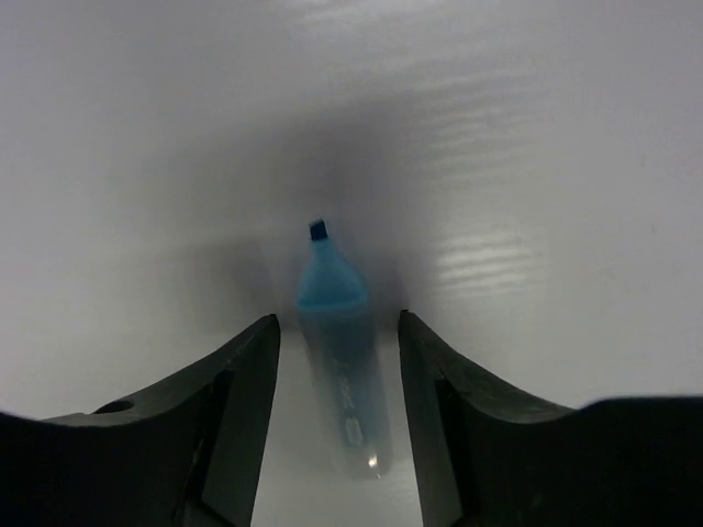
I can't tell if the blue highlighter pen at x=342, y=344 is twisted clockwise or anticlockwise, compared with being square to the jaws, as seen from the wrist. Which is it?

anticlockwise

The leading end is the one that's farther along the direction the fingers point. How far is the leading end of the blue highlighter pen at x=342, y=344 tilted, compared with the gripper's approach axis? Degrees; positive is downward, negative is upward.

-61

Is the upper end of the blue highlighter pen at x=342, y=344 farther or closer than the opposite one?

closer

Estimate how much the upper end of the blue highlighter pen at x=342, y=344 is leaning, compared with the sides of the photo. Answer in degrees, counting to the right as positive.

-11

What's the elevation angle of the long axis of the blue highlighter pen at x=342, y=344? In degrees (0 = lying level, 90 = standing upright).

3°

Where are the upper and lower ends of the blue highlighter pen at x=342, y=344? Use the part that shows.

x=318, y=220 and x=367, y=479

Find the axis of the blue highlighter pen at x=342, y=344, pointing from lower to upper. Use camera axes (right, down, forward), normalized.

[-0.15, -0.92, -0.35]

